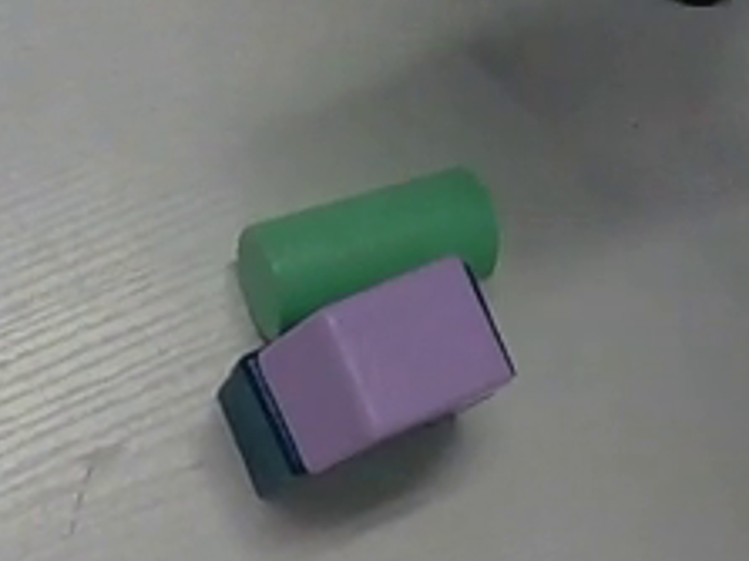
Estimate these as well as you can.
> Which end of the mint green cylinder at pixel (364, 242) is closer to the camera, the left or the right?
left
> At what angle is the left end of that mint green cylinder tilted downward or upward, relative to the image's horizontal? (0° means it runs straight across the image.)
19° down
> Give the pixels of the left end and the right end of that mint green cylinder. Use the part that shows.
(241, 285) and (491, 199)
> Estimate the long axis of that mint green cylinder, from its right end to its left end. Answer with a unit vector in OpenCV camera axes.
[-0.88, 0.29, -0.38]
